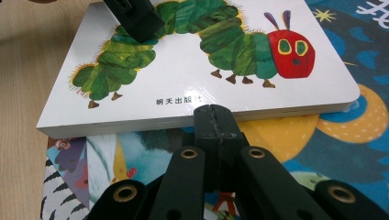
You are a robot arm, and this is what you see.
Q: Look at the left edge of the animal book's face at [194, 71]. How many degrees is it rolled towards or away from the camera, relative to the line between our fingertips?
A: Away from the camera by 6 degrees.
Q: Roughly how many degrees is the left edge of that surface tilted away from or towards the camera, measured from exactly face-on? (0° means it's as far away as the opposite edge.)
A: Away from the camera by 8 degrees.
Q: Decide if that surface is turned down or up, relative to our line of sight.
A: Up.
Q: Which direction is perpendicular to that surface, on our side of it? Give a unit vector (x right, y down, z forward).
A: x=-0.10, y=-0.50, z=-0.86
